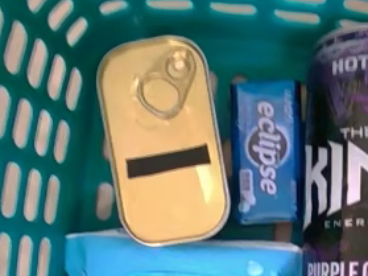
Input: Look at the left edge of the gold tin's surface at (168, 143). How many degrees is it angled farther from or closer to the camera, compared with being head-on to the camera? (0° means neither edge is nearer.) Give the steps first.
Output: Normal (right, down, forward): [-0.10, -0.23, -0.97]
Result: 8 degrees farther from the camera
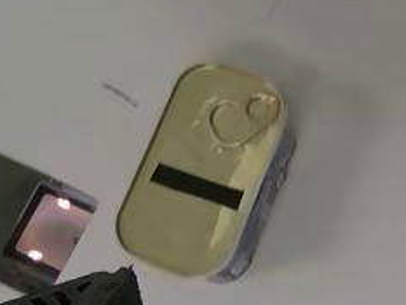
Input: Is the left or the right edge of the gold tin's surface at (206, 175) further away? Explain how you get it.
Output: Normal (right, down, forward): [-0.23, -0.34, -0.91]
Result: The left edge
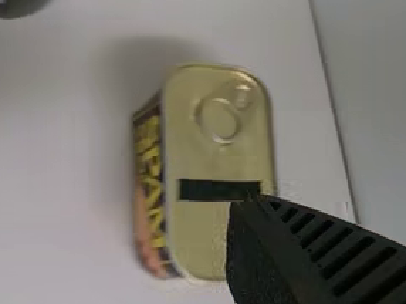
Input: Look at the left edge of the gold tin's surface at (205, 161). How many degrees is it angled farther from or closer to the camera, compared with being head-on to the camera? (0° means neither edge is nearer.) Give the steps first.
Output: Normal (right, down, forward): [0.42, -0.21, -0.88]
Result: 25 degrees closer to the camera
